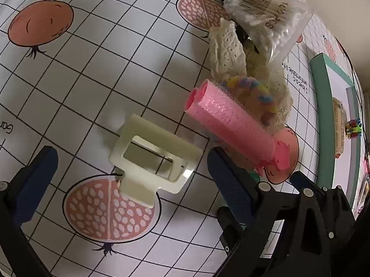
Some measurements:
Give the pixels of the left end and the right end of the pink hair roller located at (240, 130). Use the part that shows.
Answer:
(190, 93) and (287, 169)
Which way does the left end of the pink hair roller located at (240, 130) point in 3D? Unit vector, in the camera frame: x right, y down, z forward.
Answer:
x=-0.78, y=-0.49, z=-0.40
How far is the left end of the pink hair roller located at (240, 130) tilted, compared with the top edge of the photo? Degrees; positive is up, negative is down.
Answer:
38
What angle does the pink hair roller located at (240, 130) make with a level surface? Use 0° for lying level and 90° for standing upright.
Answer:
6 deg
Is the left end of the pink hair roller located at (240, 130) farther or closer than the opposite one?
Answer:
closer
